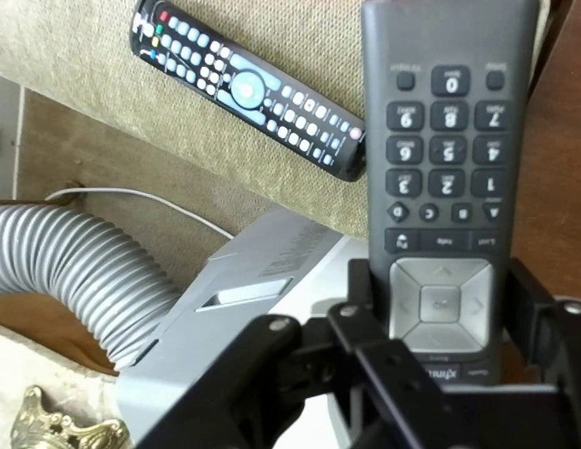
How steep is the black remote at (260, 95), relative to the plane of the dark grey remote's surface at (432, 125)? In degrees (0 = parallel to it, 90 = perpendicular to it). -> 2°
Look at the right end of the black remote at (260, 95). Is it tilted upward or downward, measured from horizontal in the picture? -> Downward
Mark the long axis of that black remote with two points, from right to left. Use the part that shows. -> (369, 160) and (130, 18)
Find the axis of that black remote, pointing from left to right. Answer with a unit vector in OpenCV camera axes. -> x=0.86, y=0.51, z=-0.07
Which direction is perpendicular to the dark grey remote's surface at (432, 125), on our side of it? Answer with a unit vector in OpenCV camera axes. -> x=-0.23, y=0.32, z=-0.92
